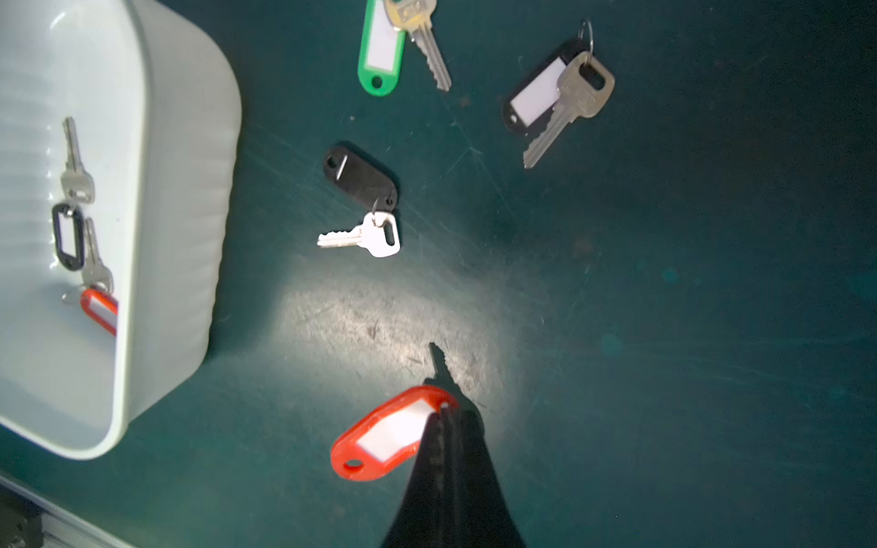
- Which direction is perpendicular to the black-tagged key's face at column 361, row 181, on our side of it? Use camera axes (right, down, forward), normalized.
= x=-0.22, y=0.32, z=-0.92
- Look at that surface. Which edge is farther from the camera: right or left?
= The left edge.
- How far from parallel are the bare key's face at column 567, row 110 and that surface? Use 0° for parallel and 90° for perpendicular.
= 5 degrees.
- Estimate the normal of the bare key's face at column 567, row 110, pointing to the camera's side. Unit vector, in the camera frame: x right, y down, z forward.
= x=-0.15, y=0.36, z=-0.92
